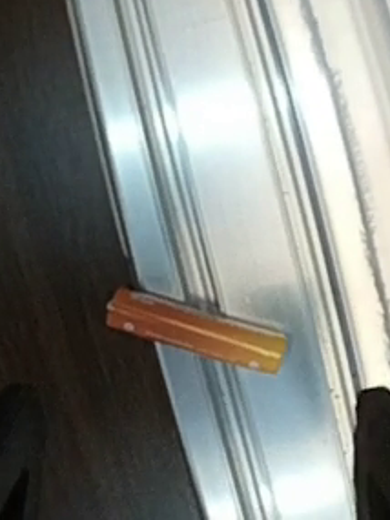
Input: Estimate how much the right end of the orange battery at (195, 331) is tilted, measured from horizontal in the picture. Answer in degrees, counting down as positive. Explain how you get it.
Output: Ends: right (283, 356); left (108, 303)
Result: 17
